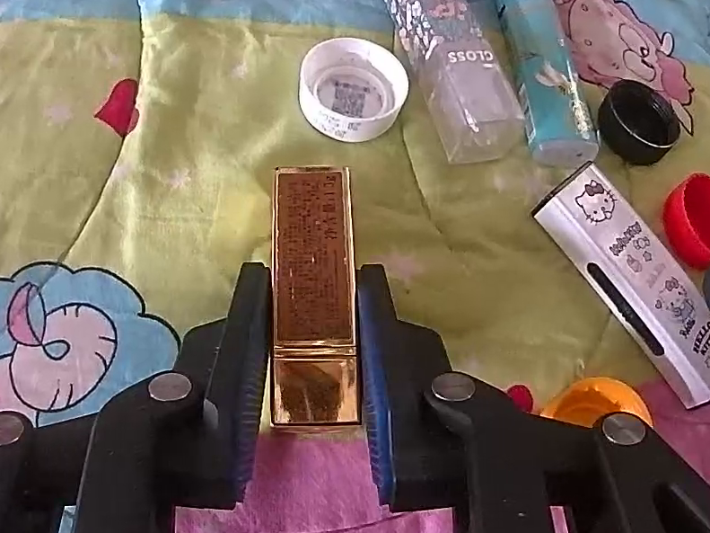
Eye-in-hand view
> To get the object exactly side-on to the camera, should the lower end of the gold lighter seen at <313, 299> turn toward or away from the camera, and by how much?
turn it 22° away from the camera
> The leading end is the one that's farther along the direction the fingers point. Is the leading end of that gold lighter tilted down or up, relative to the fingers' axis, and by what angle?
38° up
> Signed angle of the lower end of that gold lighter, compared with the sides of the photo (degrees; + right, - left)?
1
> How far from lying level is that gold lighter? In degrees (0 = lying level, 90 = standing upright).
1°
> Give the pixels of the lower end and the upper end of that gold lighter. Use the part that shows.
<316, 430> and <310, 167>
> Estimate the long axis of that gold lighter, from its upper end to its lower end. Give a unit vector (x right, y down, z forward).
[0.06, 0.92, -0.40]
